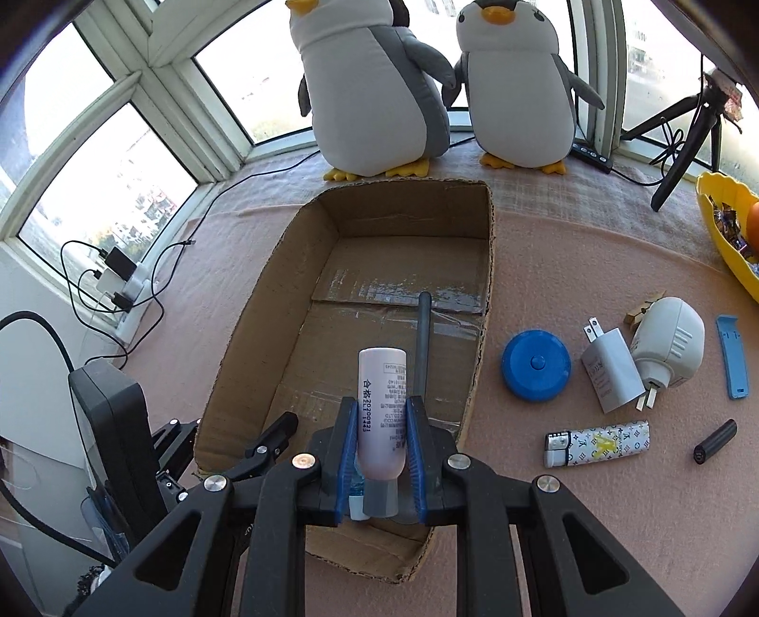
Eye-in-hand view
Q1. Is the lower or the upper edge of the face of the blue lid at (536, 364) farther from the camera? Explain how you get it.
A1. Normal (right, down, forward): x=-0.29, y=-0.49, z=-0.82
Result: The upper edge

